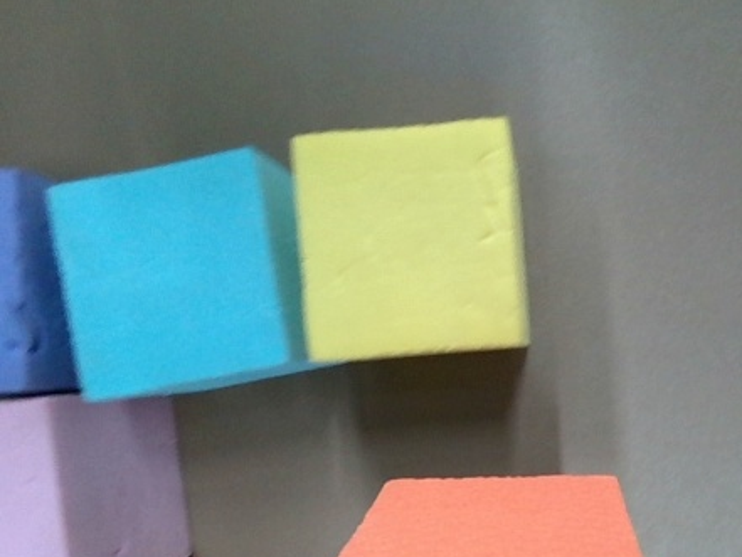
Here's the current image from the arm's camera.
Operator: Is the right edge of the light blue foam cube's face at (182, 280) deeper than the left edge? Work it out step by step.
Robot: Normal (right, down, forward): x=-0.26, y=-0.12, z=-0.96
Result: No.
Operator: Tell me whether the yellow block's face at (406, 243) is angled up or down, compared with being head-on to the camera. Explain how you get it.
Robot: Normal (right, down, forward): x=-0.25, y=-0.13, z=-0.96
Result: Up.
